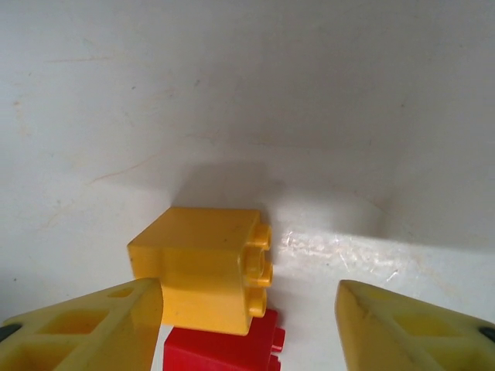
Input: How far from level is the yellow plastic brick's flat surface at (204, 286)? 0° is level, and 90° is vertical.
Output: 1°.
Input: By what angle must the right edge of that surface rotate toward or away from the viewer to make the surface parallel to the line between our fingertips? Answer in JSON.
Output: {"turn": "away", "degrees": 12}
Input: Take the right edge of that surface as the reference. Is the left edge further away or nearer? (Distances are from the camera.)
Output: Further away.
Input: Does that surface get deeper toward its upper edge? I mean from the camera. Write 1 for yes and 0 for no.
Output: 0
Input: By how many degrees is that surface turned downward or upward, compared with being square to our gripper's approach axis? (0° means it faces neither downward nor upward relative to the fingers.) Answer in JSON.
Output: {"direction": "up", "degrees": 8}
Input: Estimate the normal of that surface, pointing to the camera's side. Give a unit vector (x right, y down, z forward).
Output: [-0.21, 0.31, -0.93]
